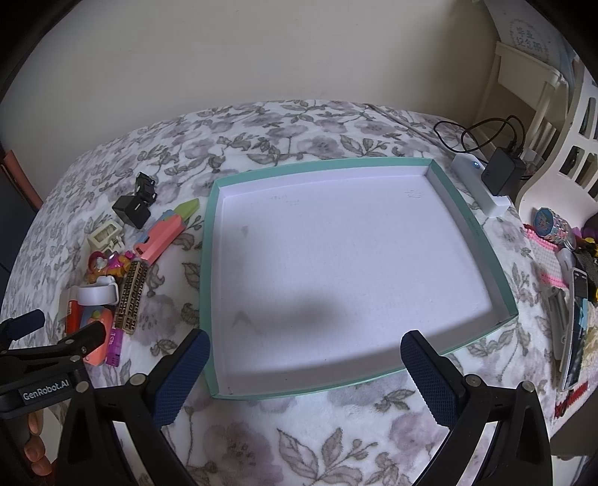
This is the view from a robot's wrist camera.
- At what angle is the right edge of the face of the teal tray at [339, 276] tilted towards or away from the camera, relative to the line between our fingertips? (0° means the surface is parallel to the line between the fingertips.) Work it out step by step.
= Normal (right, down, forward): [-0.05, -0.55, -0.83]
Line between the fingertips: [1.00, 0.00, -0.02]
Result: 2° towards the camera
